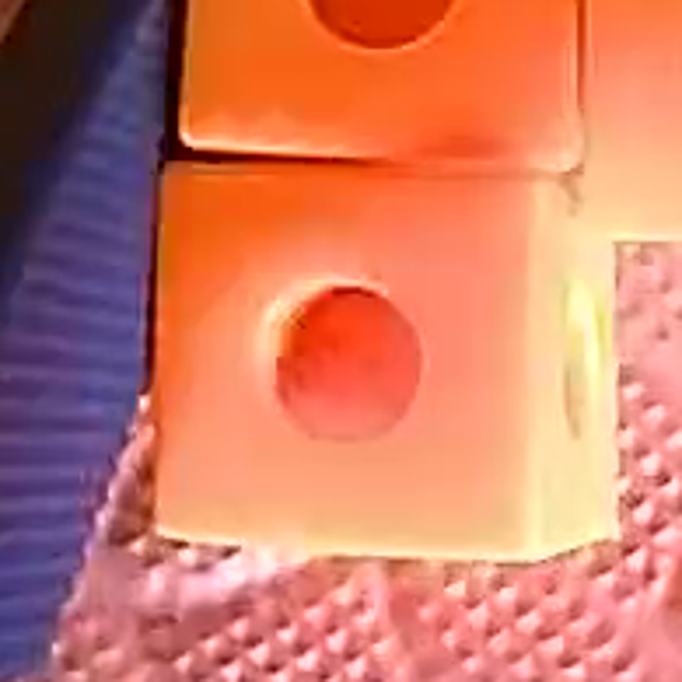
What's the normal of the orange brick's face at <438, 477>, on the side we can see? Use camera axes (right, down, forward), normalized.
[-0.17, 0.33, -0.93]
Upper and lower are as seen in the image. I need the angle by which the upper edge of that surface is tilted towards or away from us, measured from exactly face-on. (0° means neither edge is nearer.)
23 deg towards
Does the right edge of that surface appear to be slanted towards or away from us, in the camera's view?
towards
